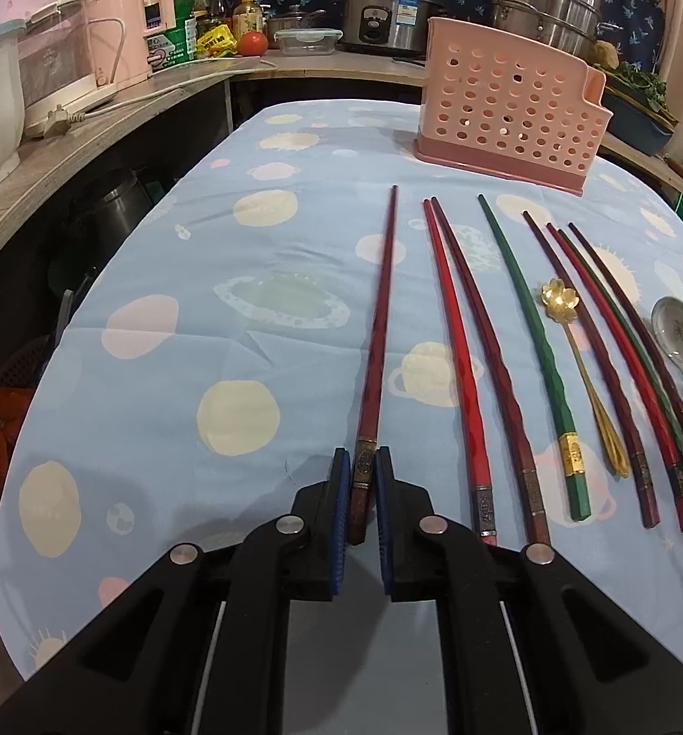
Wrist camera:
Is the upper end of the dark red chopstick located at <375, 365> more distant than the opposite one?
Yes
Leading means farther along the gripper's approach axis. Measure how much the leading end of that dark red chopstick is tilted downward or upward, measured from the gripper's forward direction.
Upward by 41°
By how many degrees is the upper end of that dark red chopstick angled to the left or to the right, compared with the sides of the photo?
To the right by 6°
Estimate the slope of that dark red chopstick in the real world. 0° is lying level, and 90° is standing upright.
0°
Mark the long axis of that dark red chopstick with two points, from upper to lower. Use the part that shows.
<394, 185> and <353, 544>
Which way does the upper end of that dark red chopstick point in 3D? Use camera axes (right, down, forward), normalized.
x=0.15, y=-0.83, z=0.54
